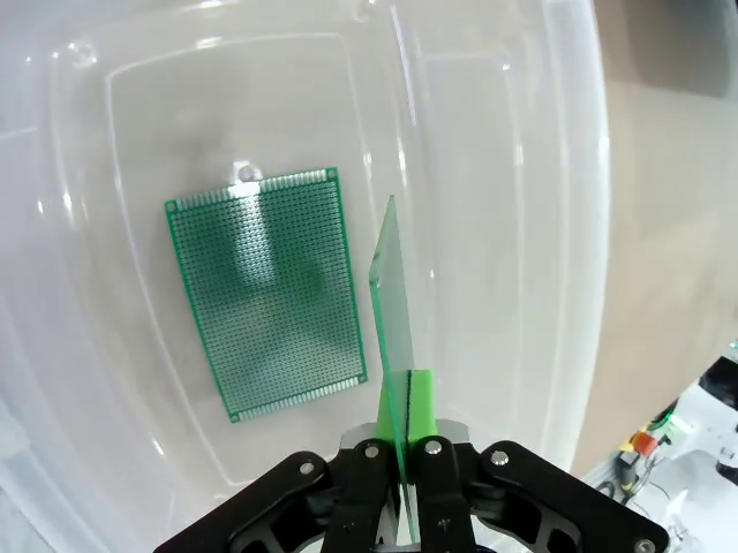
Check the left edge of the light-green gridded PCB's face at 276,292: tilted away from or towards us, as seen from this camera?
towards
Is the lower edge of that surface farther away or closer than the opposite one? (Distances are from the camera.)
farther away
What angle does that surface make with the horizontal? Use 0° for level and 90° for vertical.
1°
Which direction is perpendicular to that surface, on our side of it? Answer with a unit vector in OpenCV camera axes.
x=0.38, y=0.28, z=-0.88
